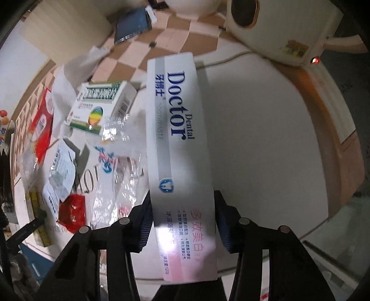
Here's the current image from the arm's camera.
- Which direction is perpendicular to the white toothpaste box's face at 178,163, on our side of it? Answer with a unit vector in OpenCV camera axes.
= x=-0.05, y=-0.19, z=-0.98
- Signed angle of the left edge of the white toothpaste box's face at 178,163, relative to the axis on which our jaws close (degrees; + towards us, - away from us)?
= -2
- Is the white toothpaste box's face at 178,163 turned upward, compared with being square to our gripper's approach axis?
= Yes.
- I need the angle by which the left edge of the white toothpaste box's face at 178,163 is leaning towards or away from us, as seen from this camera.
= Away from us by 5 degrees.
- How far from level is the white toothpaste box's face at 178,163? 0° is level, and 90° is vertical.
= 8 degrees.
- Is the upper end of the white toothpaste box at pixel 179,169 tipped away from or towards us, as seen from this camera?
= Away from us.
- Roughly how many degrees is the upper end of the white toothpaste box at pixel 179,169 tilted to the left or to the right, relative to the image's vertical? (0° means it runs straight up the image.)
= To the left by 5 degrees.
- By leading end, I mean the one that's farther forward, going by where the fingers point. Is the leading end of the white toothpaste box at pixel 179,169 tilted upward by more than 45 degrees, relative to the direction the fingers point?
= Yes.
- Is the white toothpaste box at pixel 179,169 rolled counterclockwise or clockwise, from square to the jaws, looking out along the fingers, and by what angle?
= Counterclockwise by 6 degrees.
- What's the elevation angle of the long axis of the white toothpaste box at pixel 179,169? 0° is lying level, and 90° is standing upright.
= 2 degrees.
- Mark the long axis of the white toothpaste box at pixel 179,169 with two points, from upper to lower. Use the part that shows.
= 171,53 and 192,282
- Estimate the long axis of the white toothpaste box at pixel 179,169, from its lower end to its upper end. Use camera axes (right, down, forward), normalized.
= x=-0.09, y=-0.98, z=0.20
